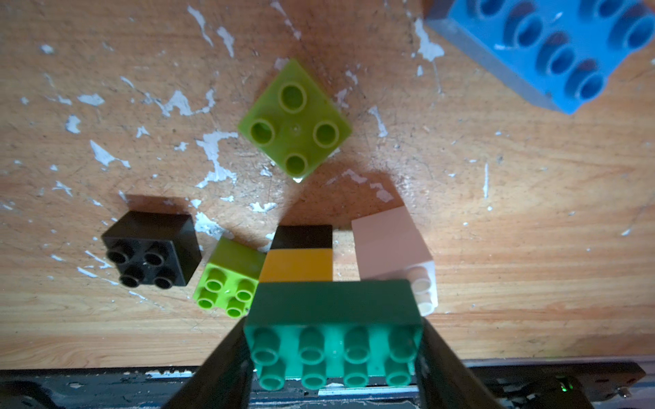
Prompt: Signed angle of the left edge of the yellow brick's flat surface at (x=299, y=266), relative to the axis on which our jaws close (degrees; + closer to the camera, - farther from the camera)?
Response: 0

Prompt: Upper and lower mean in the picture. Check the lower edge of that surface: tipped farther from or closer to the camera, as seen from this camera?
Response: closer

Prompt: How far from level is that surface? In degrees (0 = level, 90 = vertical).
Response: 88°

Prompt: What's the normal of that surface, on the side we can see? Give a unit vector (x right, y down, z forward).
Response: [-0.02, -0.86, -0.51]

